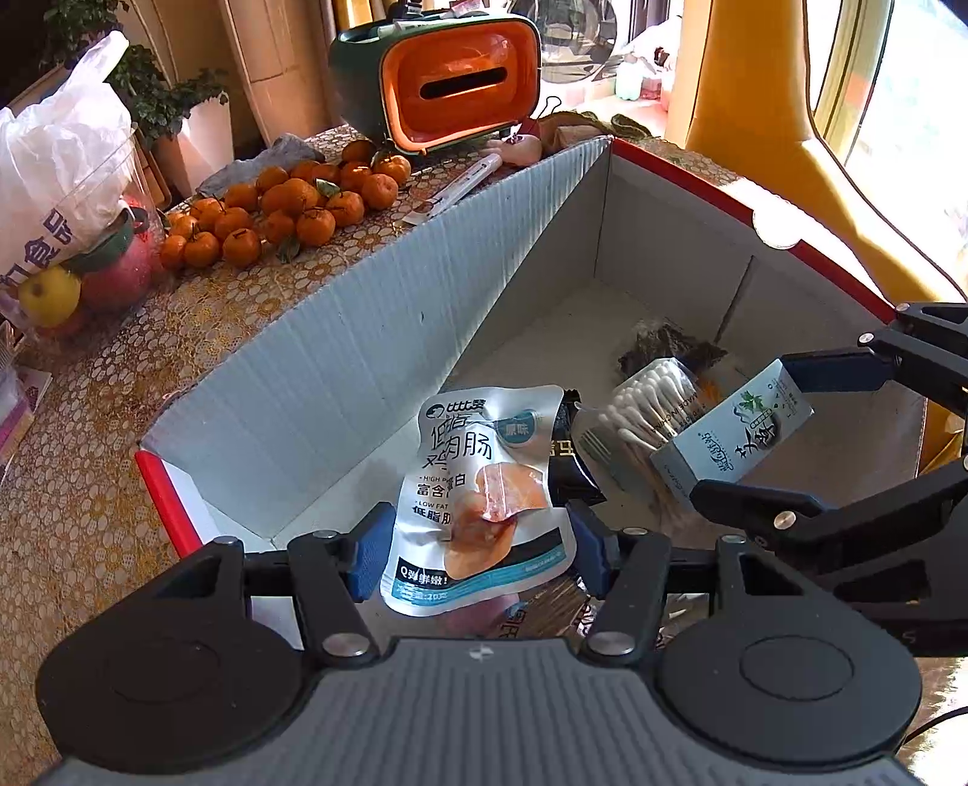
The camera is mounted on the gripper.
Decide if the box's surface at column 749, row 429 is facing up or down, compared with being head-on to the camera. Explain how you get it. Normal (right, down, forward): x=-0.14, y=-0.36, z=-0.92
Result: Up
